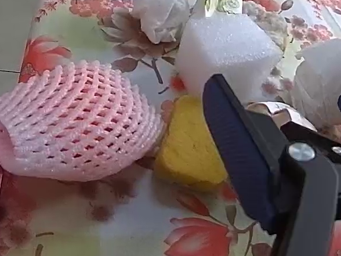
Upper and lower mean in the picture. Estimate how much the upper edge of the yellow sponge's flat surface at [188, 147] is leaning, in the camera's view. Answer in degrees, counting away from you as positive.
28

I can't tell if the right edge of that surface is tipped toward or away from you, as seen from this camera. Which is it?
Away

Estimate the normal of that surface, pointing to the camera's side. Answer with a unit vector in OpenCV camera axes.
[0.28, -0.49, -0.83]

